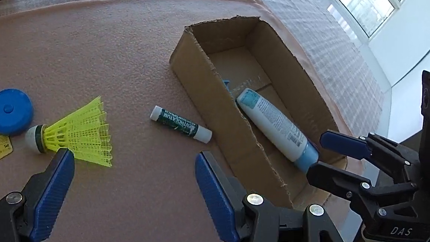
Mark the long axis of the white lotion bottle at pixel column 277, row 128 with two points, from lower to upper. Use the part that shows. column 312, row 165 and column 240, row 93
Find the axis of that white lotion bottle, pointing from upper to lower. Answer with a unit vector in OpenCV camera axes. (0.73, 0.68, -0.05)
